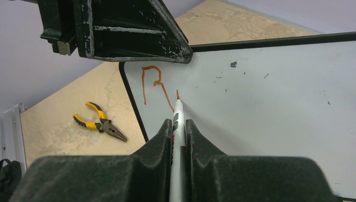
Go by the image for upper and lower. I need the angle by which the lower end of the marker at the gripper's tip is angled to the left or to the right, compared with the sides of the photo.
0 degrees
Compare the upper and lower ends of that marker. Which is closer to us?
lower
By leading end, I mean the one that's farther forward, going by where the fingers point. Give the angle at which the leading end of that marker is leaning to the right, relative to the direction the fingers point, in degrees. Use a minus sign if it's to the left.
-1
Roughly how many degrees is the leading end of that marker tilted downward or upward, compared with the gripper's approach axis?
down by 25 degrees
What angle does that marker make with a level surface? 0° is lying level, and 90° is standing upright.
31 degrees
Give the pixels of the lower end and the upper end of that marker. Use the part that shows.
column 178, row 201 and column 179, row 90
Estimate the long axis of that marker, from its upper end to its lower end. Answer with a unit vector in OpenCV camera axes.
x=-0.01, y=0.36, z=-0.93
